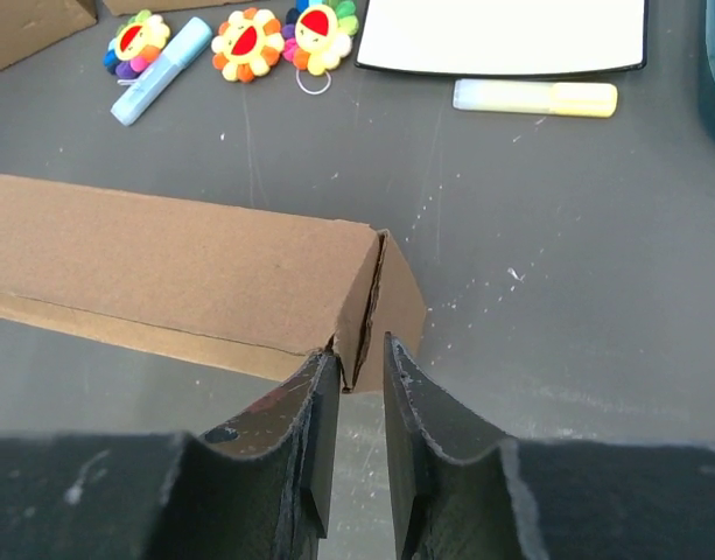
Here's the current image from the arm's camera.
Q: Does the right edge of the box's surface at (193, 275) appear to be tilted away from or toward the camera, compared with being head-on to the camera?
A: Toward the camera
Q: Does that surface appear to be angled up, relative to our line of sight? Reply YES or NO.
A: YES
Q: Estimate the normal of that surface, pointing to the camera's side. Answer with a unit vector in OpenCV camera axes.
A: (-0.15, -0.53, -0.83)
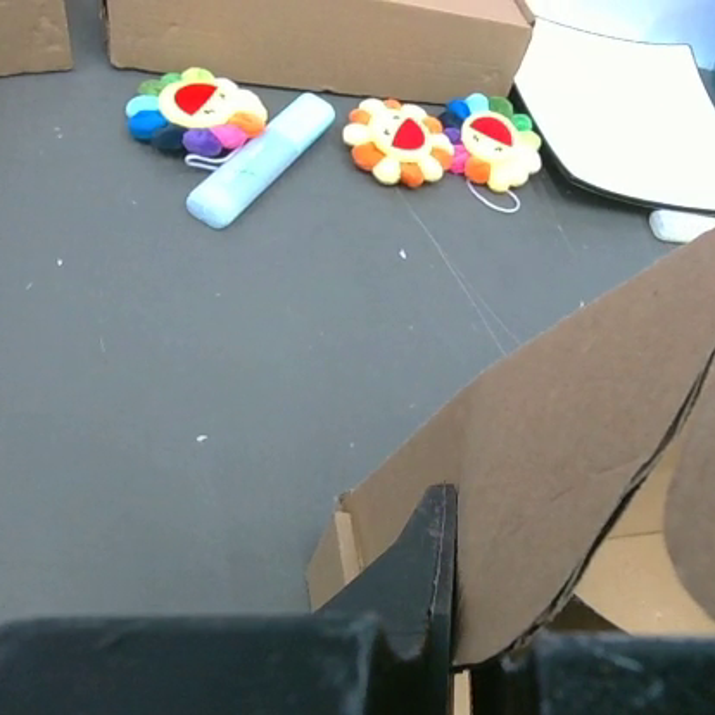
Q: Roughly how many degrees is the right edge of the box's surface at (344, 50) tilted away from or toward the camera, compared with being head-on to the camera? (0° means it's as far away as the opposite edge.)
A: 17 degrees away from the camera
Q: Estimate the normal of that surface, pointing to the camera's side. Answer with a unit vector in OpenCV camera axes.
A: (0.29, 0.74, -0.61)
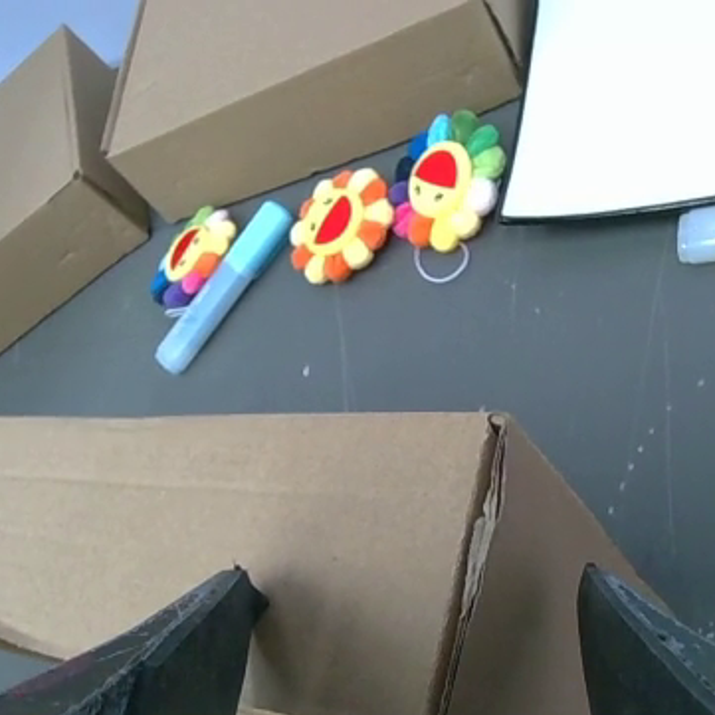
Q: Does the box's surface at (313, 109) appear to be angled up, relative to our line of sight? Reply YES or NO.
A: NO
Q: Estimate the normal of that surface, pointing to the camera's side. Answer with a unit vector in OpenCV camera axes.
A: (-0.16, 0.82, -0.55)
